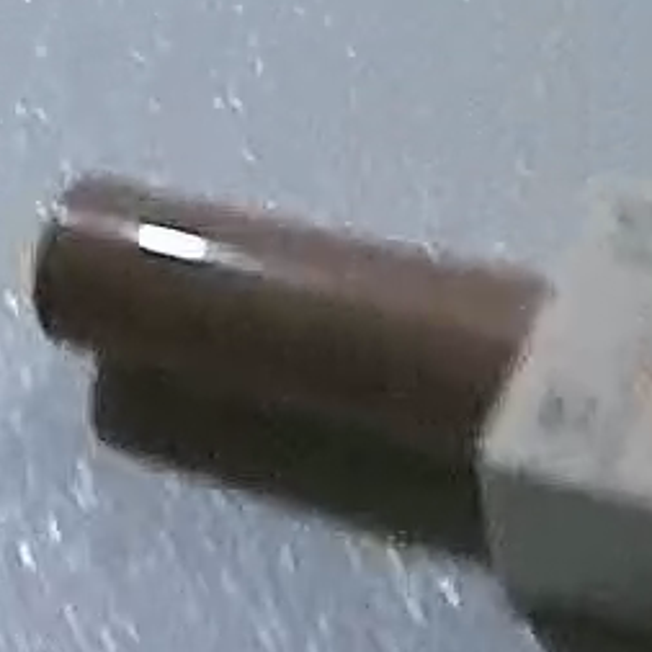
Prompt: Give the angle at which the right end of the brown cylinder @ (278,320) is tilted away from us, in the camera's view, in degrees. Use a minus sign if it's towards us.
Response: -23

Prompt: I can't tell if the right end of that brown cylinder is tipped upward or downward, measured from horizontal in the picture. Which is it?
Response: down

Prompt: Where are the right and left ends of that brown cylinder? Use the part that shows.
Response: (520,388) and (37,248)

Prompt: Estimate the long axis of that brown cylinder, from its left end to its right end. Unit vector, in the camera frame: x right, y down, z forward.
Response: (0.90, 0.25, -0.36)

